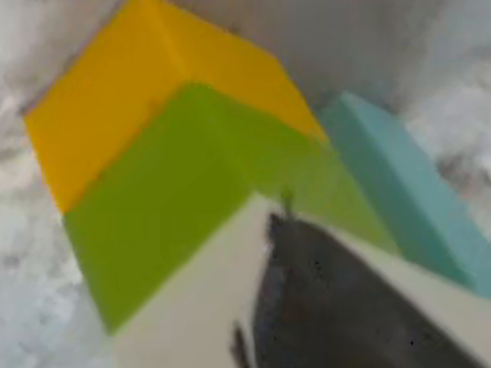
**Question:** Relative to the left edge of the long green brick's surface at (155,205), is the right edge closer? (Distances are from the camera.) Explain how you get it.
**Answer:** Normal (right, down, forward): [-0.62, -0.28, -0.73]
Result: yes

